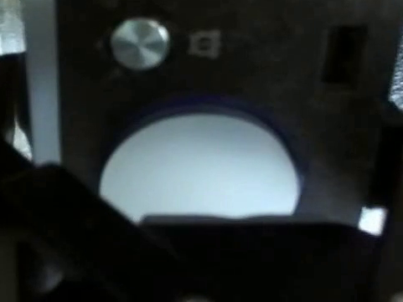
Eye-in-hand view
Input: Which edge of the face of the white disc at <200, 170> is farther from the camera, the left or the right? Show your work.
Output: Normal (right, down, forward): (0.15, 0.60, -0.79)
Result: The right edge.
